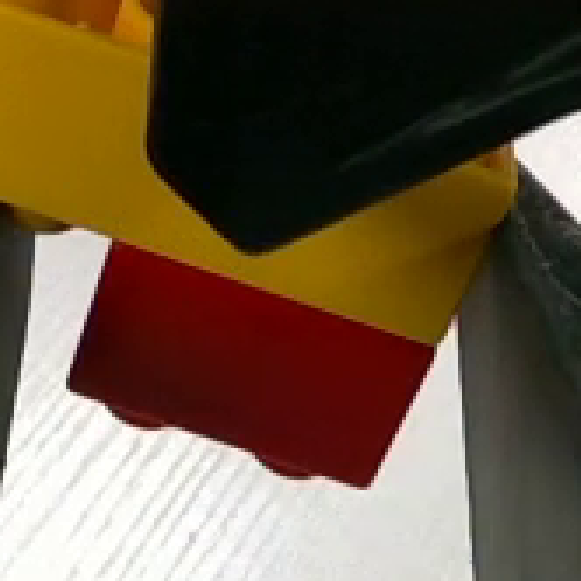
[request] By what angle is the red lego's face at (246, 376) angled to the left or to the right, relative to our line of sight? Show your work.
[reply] Normal (right, down, forward): [-0.12, 0.53, -0.84]
Result: 10° left
